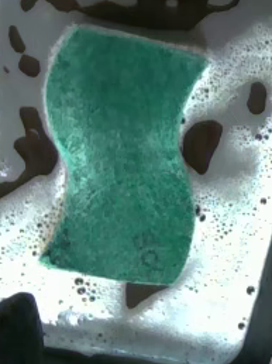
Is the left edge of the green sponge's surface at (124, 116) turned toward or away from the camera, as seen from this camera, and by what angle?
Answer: 0 deg
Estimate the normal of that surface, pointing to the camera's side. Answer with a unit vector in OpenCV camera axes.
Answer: (0.03, 0.17, -0.98)
